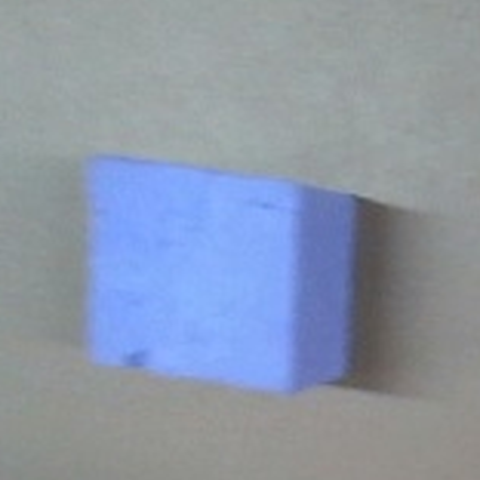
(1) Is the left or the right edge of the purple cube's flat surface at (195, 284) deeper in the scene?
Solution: the left edge
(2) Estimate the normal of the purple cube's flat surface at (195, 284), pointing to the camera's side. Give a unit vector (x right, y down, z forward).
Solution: (-0.35, 0.01, -0.94)
